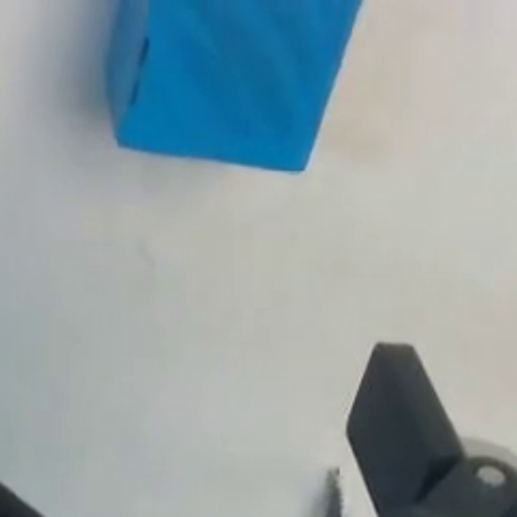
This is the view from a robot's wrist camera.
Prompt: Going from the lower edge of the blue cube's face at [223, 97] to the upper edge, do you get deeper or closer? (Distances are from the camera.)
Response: Closer

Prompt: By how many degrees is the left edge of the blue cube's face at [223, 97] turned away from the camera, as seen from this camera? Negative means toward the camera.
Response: -7

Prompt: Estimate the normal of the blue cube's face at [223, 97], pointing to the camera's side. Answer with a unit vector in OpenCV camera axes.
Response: x=0.13, y=0.46, z=-0.88

